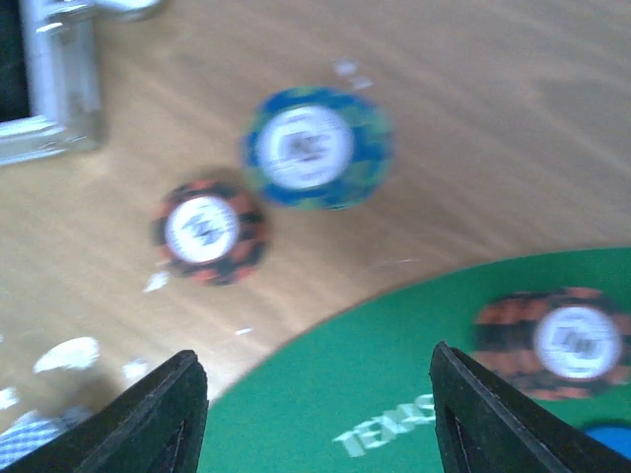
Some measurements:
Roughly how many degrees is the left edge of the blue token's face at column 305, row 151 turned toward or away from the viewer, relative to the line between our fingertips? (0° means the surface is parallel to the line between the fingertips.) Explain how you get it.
Normal (right, down, forward): (-0.08, -0.05, -1.00)
Line between the fingertips: (1.00, -0.01, -0.01)
Result: Away by 4°
